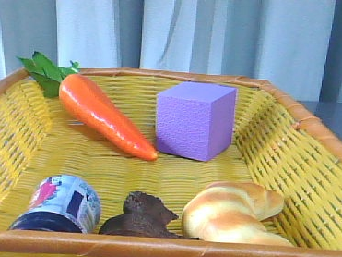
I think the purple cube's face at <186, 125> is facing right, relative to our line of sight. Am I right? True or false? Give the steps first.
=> Normal (right, down, forward): [-0.48, 0.24, -0.84]
Result: False
